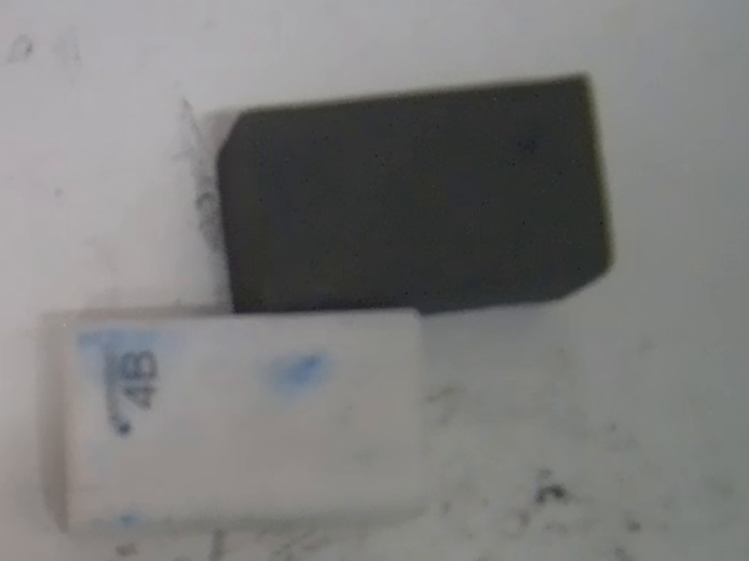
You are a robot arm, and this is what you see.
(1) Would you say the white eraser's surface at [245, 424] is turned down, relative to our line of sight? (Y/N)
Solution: N
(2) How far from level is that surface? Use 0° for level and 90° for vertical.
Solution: 2 deg.
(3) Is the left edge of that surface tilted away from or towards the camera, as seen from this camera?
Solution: Towards.
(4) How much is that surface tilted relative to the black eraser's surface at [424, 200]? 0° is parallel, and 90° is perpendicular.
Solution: 3 deg.
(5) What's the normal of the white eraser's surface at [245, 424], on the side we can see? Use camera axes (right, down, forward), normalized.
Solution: x=0.50, y=-0.36, z=-0.79
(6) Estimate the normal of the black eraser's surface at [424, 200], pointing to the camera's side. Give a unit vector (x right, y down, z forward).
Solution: x=0.46, y=-0.40, z=-0.79
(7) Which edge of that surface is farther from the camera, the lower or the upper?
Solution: Upper.
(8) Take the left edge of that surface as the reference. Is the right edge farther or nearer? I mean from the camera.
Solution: Farther.
